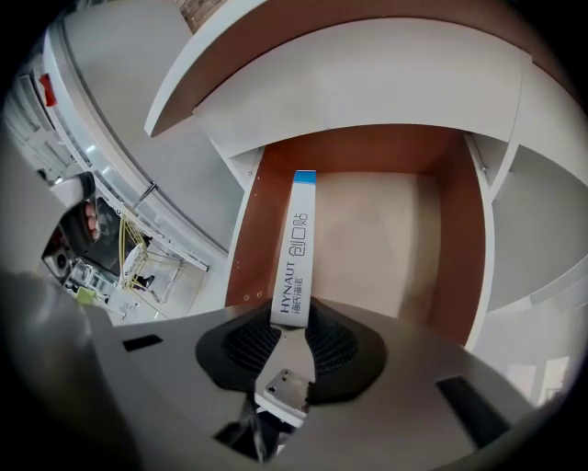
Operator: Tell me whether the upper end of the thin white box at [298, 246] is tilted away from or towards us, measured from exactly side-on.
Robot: Away from us.
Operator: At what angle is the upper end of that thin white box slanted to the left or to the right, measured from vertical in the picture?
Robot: 6° to the right.
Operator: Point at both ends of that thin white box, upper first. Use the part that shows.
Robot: [305, 169] and [289, 326]
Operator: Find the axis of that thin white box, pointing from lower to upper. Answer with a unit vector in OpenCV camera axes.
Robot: x=0.10, y=-0.85, z=0.52
